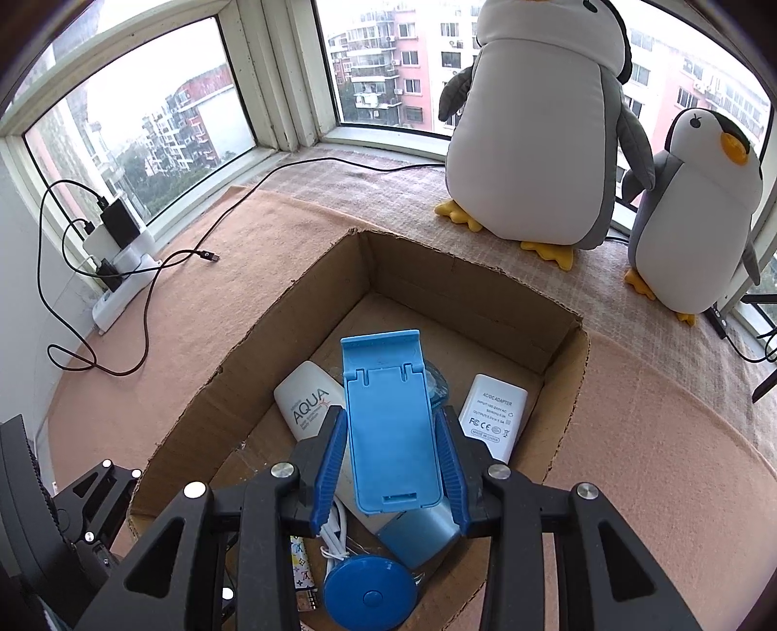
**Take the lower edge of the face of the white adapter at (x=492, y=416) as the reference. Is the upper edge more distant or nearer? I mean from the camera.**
More distant.

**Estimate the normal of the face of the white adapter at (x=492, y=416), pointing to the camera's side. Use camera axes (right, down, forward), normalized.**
[-0.09, -0.65, -0.76]

